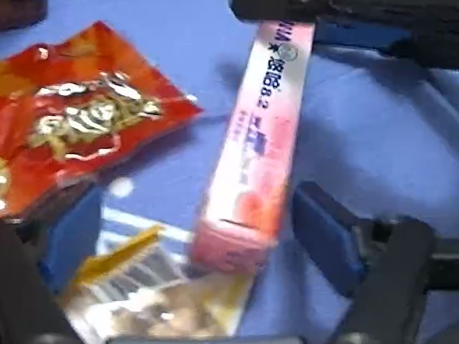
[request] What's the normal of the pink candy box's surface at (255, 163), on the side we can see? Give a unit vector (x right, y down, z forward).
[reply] [0.16, -0.53, -0.83]
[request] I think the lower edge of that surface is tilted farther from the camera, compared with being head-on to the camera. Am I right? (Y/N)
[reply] N
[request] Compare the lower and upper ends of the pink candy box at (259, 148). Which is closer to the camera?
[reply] lower
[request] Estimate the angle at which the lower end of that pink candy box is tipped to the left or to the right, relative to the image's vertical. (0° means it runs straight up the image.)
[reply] left by 14°
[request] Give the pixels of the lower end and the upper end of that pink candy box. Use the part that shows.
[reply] (224, 277) and (290, 18)
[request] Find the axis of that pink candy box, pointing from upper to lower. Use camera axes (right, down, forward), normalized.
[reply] [-0.23, 0.80, -0.56]
